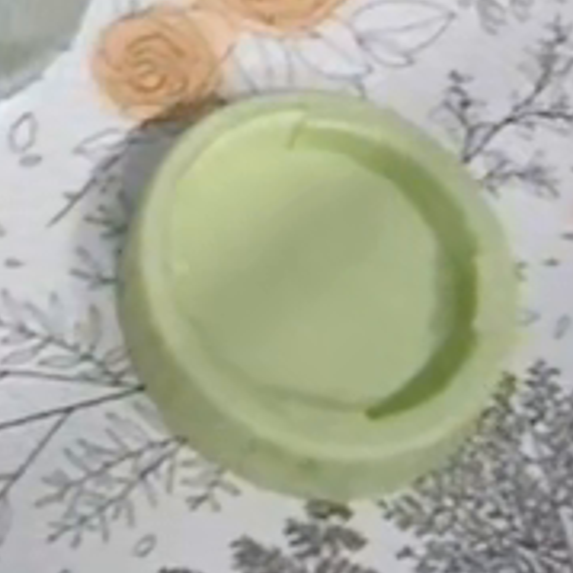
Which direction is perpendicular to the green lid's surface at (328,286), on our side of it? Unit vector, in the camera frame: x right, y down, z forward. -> [0.27, -0.48, -0.83]
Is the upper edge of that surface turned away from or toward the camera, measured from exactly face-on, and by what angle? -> 30° away.
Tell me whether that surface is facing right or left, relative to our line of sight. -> Right.
